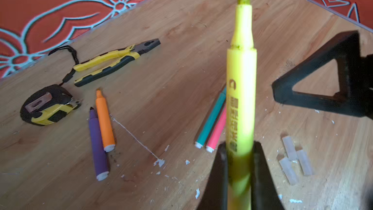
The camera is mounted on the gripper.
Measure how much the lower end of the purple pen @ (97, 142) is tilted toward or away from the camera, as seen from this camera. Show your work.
Ends: lower (103, 179); upper (90, 107)
Axis, upper to lower (right, down, forward): x=0.44, y=0.80, z=-0.41
Result: Toward by 26 degrees
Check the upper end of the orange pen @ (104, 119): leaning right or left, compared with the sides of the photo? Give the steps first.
Ends: upper (98, 89); lower (110, 151)
Result: Left
